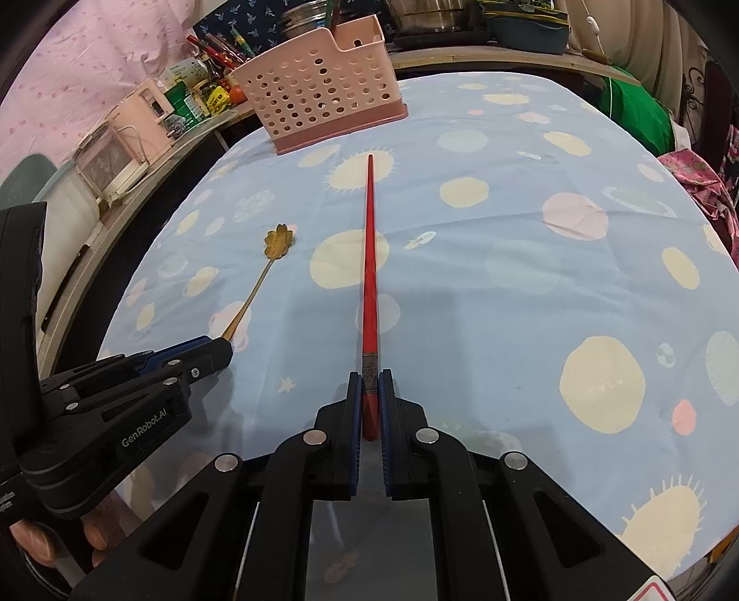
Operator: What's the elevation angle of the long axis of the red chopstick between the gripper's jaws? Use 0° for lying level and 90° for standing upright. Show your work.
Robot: Ends: lower (370,440); upper (370,154)
Axis, upper to lower (right, down, forward): x=0.00, y=0.81, z=-0.59
Up: x=-0.30, y=-0.55, z=-0.78
Result: 1°.
